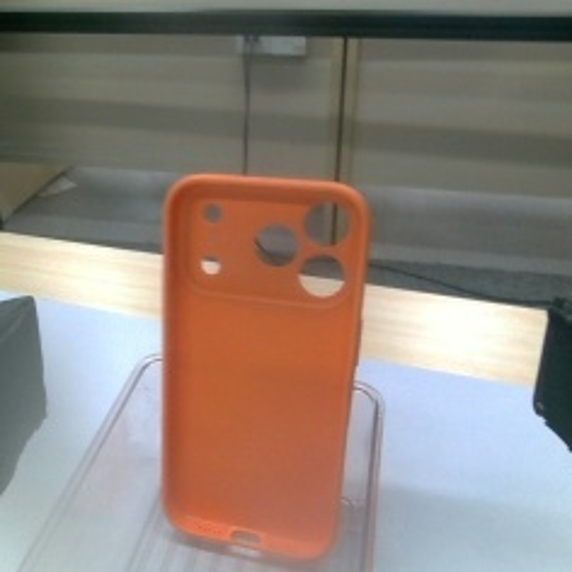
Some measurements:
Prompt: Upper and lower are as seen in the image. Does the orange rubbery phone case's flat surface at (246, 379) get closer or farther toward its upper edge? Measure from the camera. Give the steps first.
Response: Normal (right, down, forward): (-0.16, 0.22, -0.96)
Result: closer

